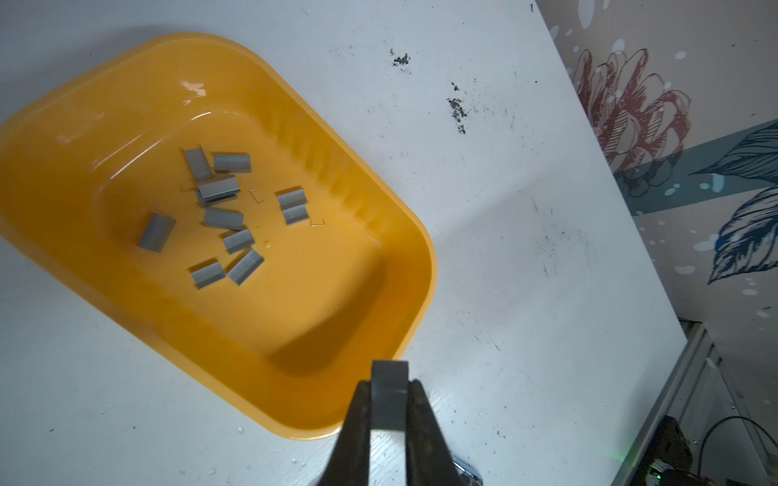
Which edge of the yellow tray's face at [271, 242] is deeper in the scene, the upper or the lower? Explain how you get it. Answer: Normal (right, down, forward): (0.42, -0.17, -0.89)
Result: upper
